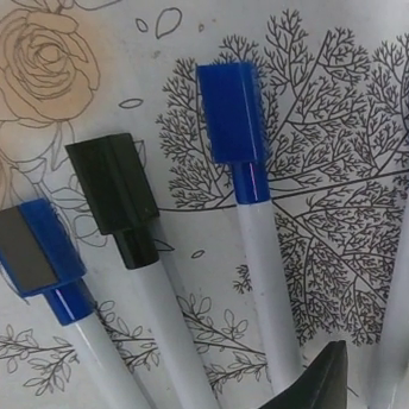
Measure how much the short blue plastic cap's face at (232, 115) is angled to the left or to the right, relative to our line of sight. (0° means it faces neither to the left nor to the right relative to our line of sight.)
left by 9 degrees
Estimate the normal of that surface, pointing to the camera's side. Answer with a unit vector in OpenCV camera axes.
(-0.20, 0.18, -0.96)
